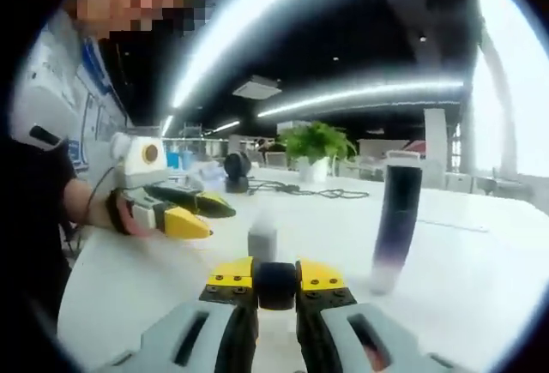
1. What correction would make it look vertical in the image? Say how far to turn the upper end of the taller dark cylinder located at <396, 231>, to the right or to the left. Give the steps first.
Ends: upper <405, 166>; lower <376, 294>
Result: Turn it 12 degrees to the left.
